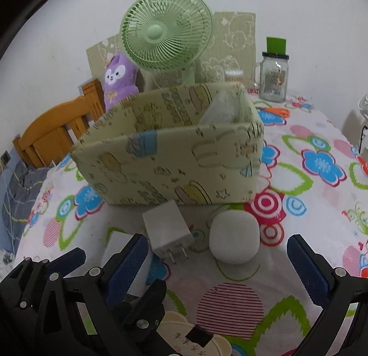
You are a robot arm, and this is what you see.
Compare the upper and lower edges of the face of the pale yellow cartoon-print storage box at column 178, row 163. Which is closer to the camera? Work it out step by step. Normal (right, down, forward): (-0.12, 0.72, -0.68)
Result: the upper edge
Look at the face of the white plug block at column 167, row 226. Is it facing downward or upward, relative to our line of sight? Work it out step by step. Normal (right, down, forward): (-0.22, -0.70, -0.68)
Result: upward
